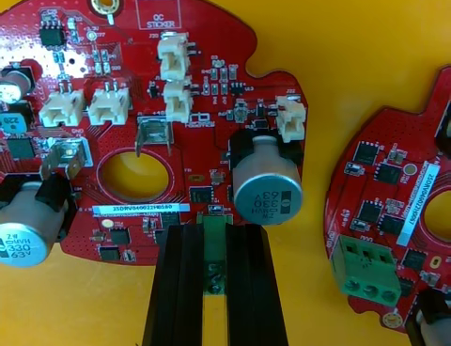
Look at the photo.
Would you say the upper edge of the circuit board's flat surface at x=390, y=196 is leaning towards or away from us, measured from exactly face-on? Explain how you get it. Normal (right, down, forward): (-0.07, 0.53, -0.84)
Result: towards us
